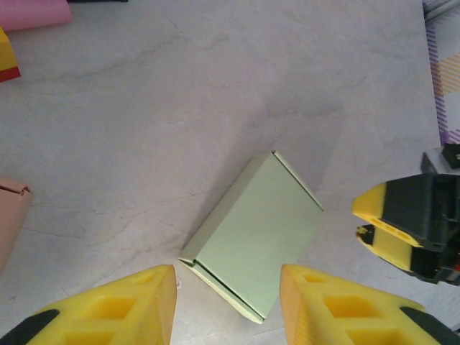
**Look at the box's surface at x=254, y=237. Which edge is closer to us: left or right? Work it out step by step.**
Normal (right, down, forward): x=0.50, y=-0.12, z=-0.86
Result: left

